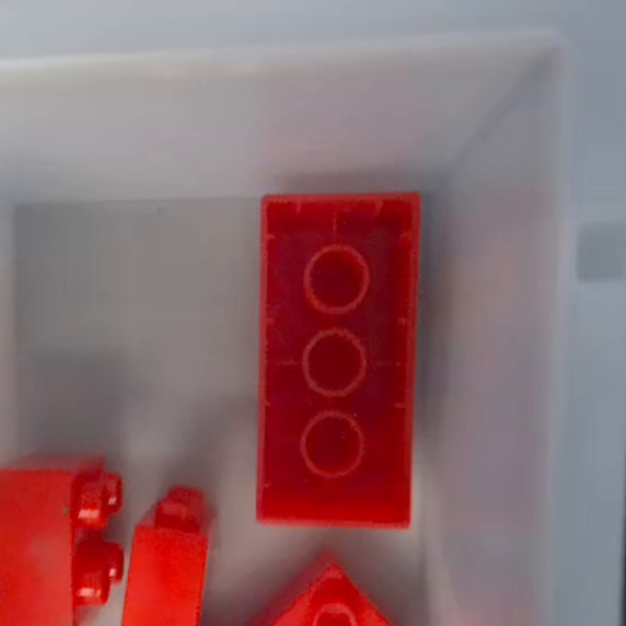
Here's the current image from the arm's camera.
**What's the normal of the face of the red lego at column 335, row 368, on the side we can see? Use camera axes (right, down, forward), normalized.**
[0.02, -0.09, -1.00]

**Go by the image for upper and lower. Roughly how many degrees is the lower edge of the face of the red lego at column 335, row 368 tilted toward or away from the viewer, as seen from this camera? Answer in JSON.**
{"direction": "toward", "degrees": 1}

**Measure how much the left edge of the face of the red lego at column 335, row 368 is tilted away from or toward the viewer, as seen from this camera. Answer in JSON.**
{"direction": "toward", "degrees": 3}

